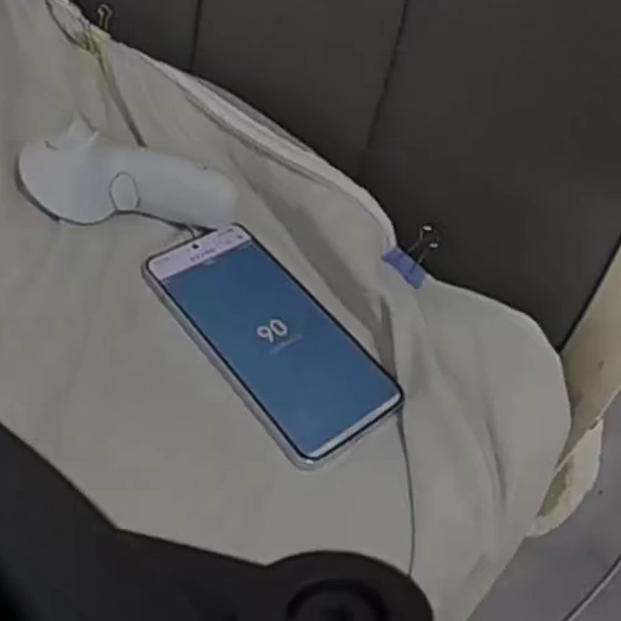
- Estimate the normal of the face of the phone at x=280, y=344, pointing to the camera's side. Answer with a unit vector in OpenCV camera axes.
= [0.25, -0.64, -0.73]
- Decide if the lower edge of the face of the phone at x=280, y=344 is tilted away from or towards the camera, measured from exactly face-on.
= towards
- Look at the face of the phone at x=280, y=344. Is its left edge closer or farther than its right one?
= closer
